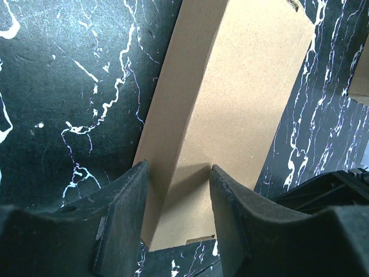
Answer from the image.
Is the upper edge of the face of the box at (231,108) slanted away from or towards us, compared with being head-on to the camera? Towards.
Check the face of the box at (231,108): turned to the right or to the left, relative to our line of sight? Right.
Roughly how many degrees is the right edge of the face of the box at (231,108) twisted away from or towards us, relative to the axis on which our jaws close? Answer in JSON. {"direction": "away", "degrees": 35}
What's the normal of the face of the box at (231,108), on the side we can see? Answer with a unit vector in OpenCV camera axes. (0.58, 0.29, -0.76)
